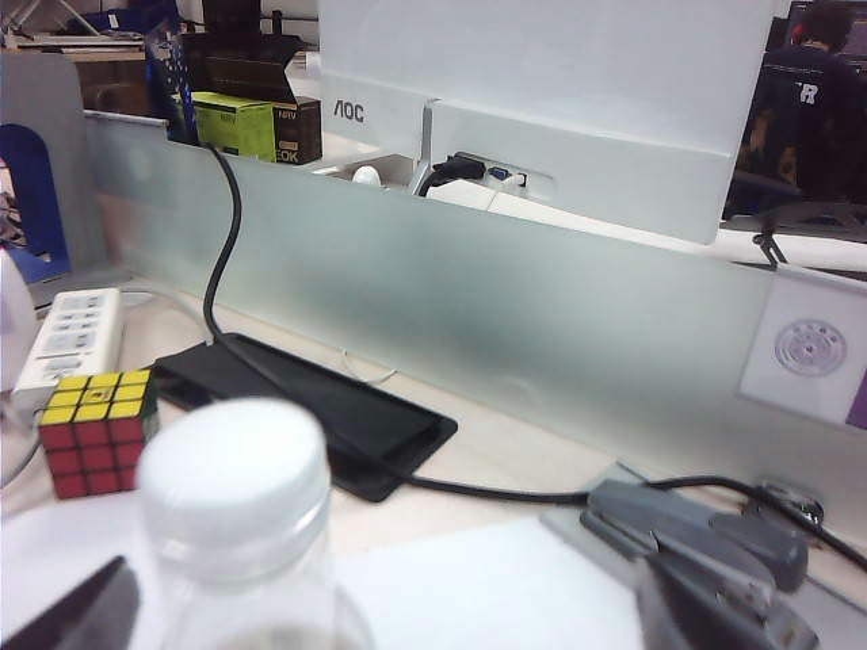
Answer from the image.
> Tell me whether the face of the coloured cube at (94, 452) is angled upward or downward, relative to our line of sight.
down
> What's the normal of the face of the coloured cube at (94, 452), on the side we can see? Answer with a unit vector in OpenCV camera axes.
[0.25, 0.41, -0.88]
